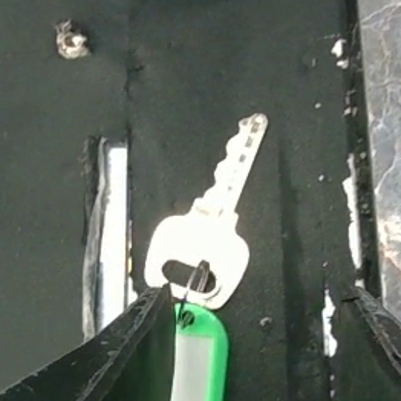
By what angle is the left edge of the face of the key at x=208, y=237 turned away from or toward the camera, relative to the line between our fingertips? 4 deg away.
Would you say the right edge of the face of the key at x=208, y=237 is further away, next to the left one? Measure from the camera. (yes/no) No.
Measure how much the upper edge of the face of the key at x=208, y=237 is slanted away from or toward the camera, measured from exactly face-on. 14 deg away.
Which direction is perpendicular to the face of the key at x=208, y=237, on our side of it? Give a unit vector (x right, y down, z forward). [-0.16, -0.29, -0.95]
